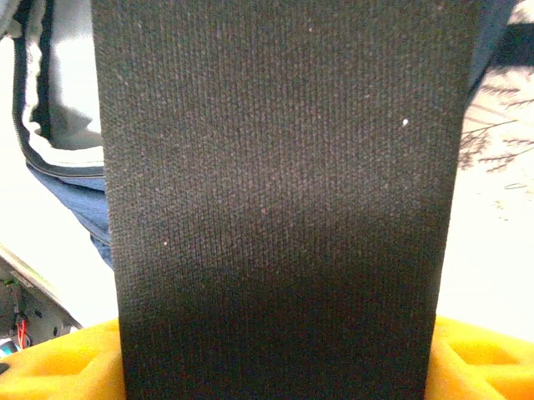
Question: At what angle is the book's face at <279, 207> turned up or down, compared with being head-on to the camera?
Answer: 11 degrees down

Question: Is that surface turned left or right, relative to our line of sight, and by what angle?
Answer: 0 degrees

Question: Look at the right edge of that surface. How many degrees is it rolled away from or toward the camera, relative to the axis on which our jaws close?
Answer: 1 degree toward

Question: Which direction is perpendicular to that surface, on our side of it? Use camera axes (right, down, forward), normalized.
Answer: x=-0.03, y=0.18, z=-0.98

